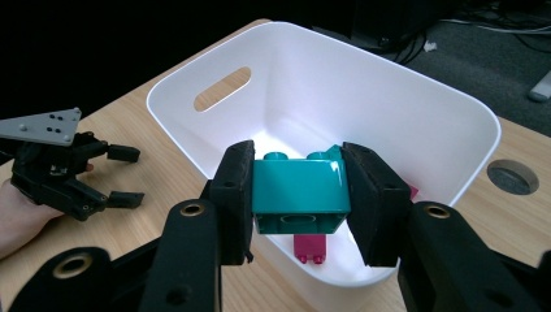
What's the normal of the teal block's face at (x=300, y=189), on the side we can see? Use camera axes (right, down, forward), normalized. x=0.02, y=-0.45, z=-0.89
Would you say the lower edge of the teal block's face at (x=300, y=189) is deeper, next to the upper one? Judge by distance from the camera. no
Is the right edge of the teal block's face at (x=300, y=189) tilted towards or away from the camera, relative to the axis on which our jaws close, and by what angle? 1 degree away from the camera
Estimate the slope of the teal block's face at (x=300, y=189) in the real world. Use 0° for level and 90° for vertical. 14 degrees
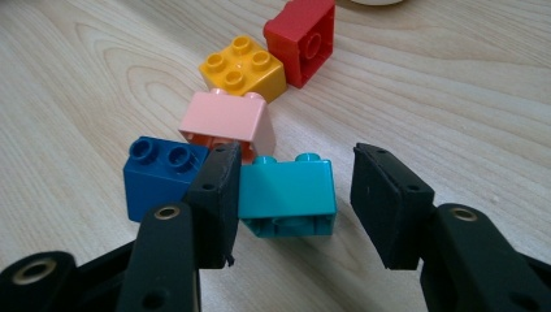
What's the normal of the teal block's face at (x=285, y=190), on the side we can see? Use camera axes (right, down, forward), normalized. x=-0.15, y=-0.39, z=-0.91
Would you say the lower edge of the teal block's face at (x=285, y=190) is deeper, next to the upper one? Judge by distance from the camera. no
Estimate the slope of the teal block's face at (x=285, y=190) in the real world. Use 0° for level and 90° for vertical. 4 degrees
